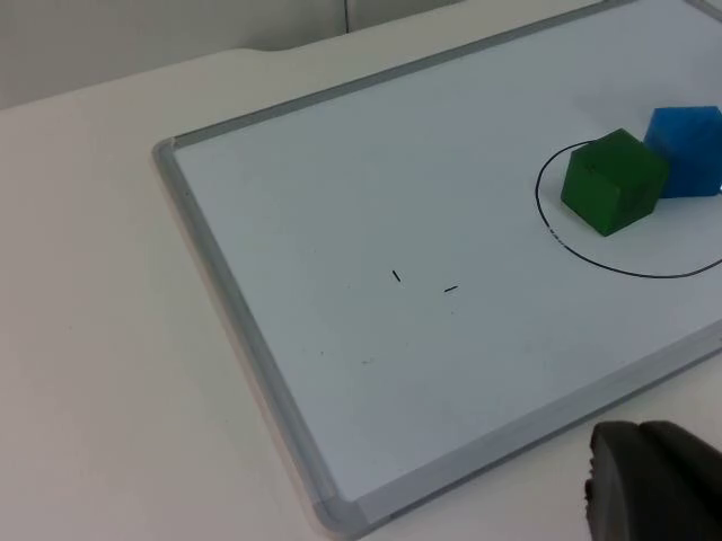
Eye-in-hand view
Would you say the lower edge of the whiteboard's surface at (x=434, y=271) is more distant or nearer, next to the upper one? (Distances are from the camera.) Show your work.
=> Normal (right, down, forward): (-0.05, -0.67, -0.74)
Result: nearer
